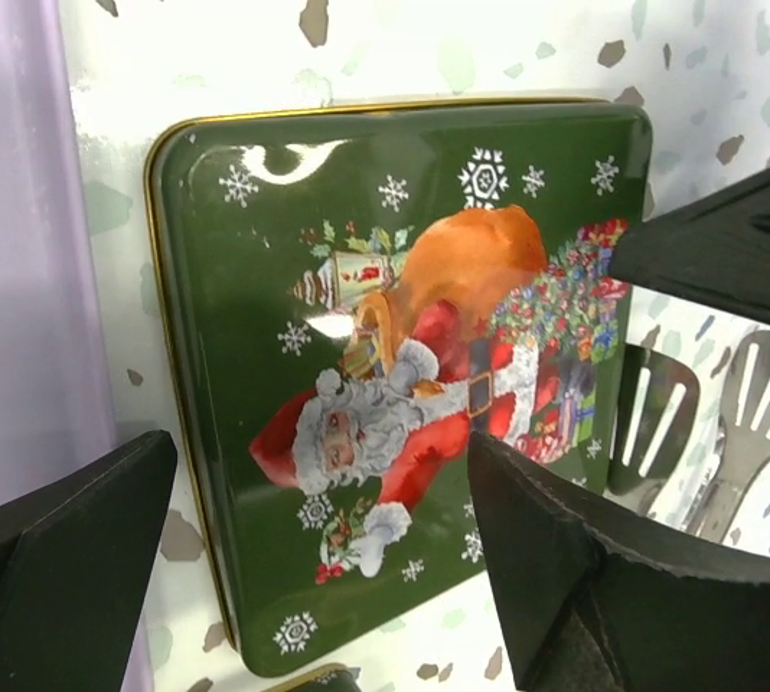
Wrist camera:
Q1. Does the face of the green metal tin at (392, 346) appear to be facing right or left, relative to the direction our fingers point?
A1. right

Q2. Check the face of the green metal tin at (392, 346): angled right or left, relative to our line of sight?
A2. right

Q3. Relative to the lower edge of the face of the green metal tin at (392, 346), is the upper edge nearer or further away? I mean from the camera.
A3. nearer

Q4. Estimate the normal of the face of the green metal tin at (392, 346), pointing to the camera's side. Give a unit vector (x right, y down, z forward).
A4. (0.53, 0.28, -0.80)

